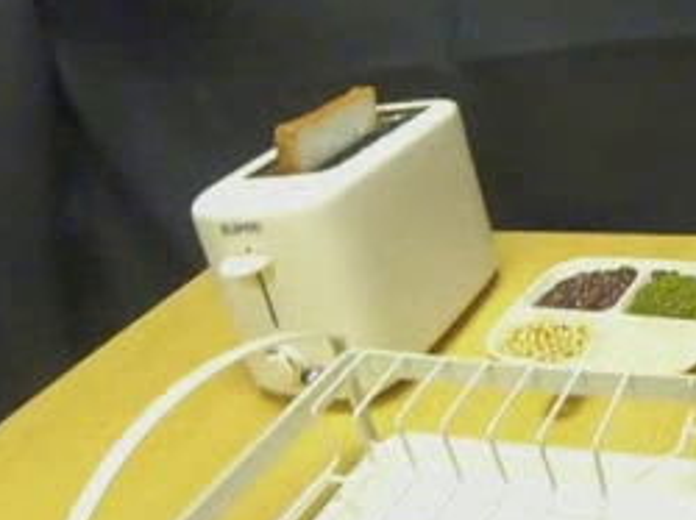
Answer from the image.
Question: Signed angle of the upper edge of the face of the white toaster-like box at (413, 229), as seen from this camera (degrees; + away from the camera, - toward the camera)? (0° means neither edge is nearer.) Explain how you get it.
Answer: Normal (right, down, forward): [0.82, -0.04, -0.57]
Result: 6

